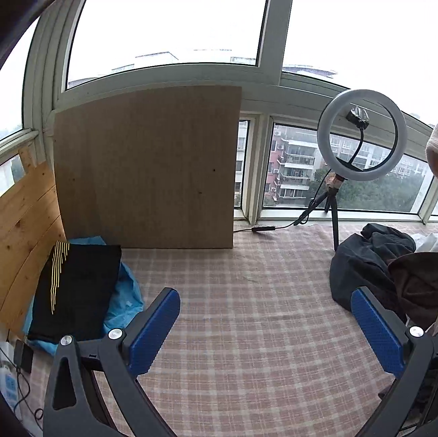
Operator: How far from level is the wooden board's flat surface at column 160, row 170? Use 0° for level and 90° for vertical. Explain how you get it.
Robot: Normal (right, down, forward): (0.00, 0.37, -0.93)
Up: (0.00, -0.83, -0.55)
Result: 78°
